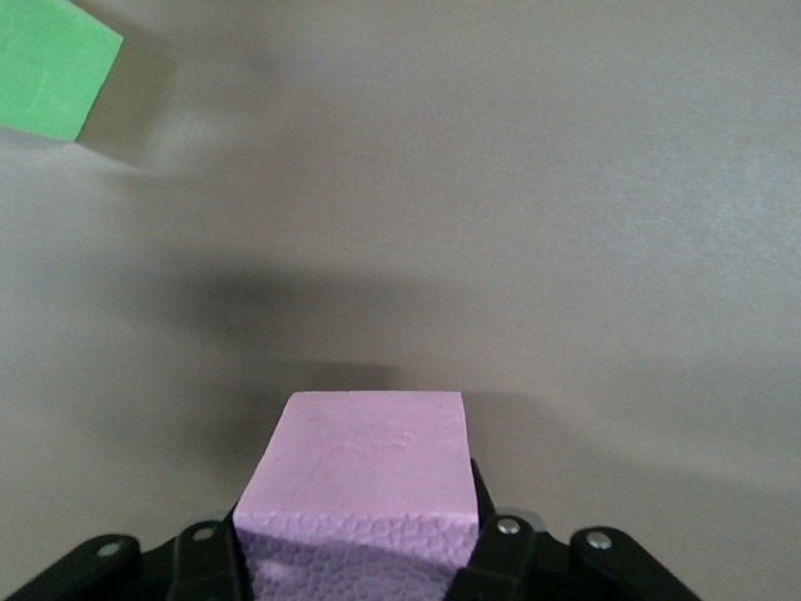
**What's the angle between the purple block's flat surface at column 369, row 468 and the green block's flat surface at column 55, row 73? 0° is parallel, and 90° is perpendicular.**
58 deg.

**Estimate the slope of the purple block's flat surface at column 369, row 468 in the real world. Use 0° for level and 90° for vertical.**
79 deg.

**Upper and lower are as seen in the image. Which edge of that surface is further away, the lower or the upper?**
Upper.

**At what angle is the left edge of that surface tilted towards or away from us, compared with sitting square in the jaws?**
Away by 1 deg.

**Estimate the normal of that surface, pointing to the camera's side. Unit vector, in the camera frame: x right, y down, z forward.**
[-0.04, -0.96, -0.26]

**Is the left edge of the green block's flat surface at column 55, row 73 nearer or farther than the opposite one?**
Nearer.

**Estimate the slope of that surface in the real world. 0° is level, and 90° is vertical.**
89 deg.

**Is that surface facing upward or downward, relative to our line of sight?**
Down.

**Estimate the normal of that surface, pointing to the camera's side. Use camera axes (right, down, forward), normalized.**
[0.81, 0.56, -0.15]

